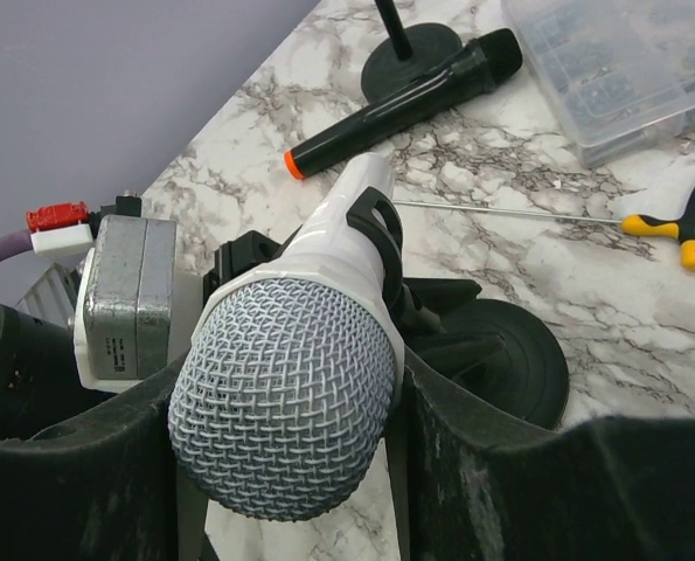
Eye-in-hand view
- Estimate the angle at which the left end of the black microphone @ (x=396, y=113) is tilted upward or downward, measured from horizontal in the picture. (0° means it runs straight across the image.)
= 28 degrees down
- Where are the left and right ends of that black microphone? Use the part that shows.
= (x=289, y=170) and (x=519, y=47)
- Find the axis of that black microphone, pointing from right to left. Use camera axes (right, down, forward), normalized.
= [-0.87, 0.35, 0.33]
